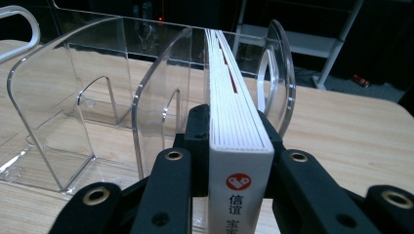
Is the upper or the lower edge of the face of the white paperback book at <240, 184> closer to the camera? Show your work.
Normal (right, down, forward): x=0.02, y=0.47, z=-0.88
Result: The upper edge.
